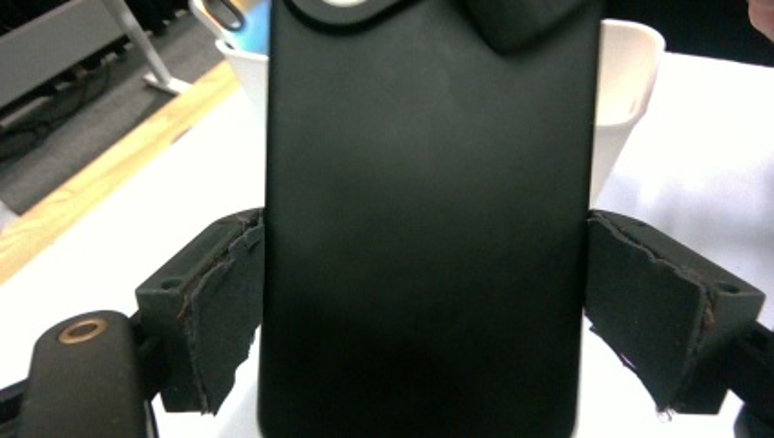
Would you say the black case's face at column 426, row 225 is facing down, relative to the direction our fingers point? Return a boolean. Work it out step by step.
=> Normal (right, down, forward): [-0.04, -0.01, -1.00]
Fingers: [0.00, -0.30, 0.95]
Result: False
